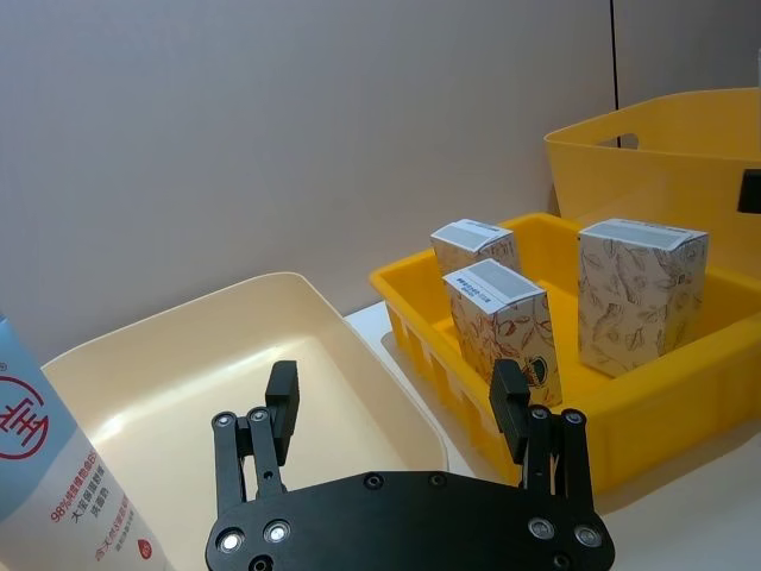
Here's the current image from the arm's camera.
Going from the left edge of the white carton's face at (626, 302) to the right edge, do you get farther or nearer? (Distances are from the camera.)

Nearer

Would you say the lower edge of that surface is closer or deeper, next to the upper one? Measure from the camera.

Deeper

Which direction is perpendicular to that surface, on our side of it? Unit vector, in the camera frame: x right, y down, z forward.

x=-0.84, y=0.36, z=-0.40

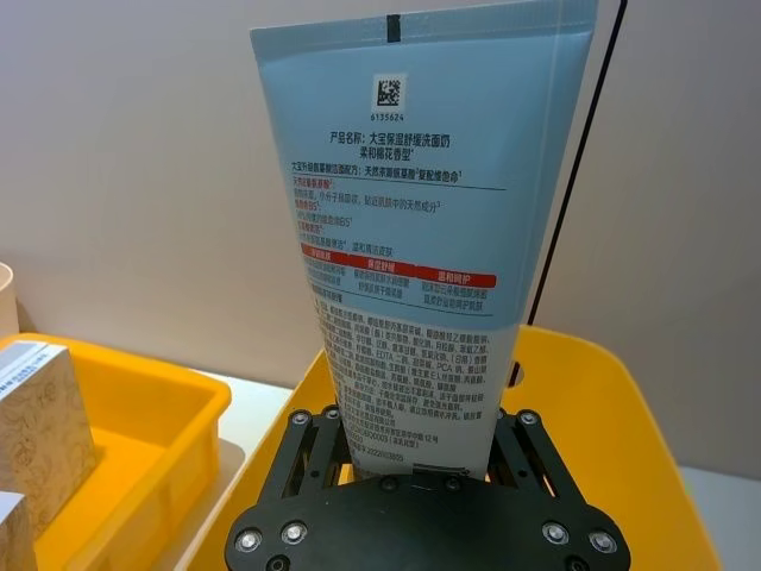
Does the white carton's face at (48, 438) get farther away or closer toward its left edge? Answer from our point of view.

Closer

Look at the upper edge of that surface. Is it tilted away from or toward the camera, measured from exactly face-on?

Toward

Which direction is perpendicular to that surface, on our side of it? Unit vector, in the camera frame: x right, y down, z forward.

x=0.99, y=0.10, z=-0.03

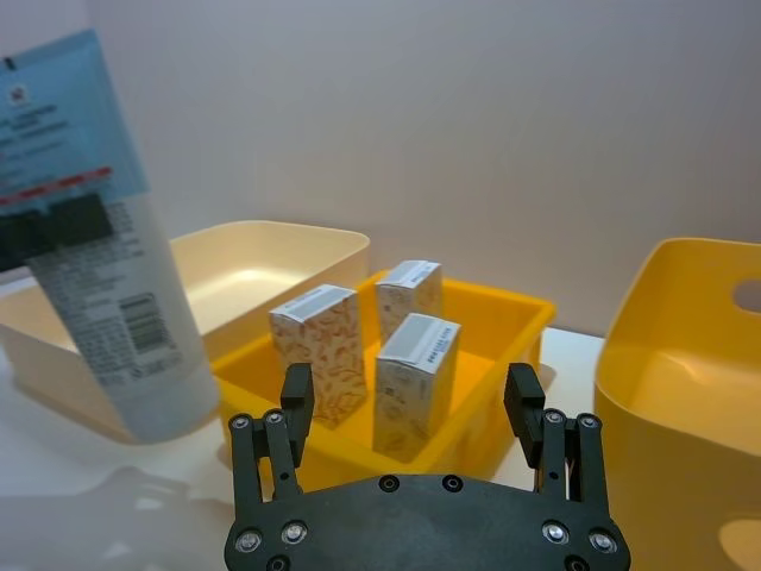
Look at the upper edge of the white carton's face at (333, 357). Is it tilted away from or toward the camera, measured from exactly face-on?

Toward

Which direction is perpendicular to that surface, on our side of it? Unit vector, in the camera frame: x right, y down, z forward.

x=0.80, y=0.15, z=-0.58

